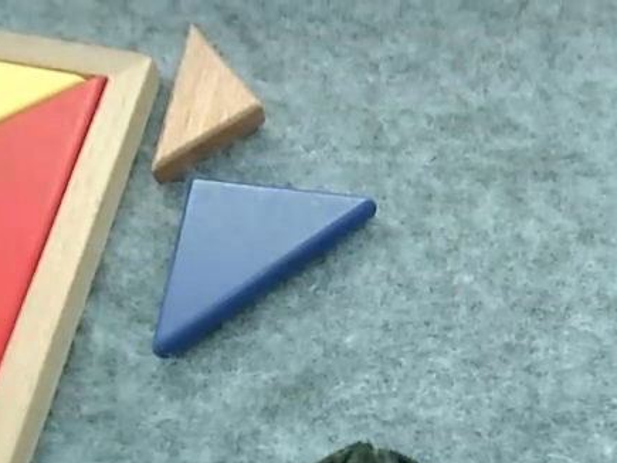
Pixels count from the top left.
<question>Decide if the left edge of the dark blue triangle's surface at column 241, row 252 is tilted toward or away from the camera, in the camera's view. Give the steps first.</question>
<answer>Normal (right, down, forward): x=-0.10, y=-0.47, z=-0.88
Result: away from the camera</answer>
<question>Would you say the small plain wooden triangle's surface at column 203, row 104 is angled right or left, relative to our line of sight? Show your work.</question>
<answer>Normal (right, down, forward): x=-0.11, y=-0.47, z=-0.88
Result: left</answer>
